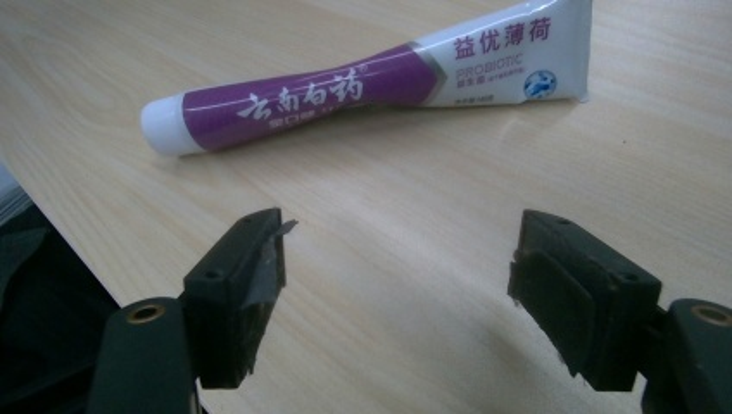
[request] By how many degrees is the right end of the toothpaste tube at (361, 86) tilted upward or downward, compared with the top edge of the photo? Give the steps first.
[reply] Ends: right (591, 41); left (143, 131)
Result: Up by 11°
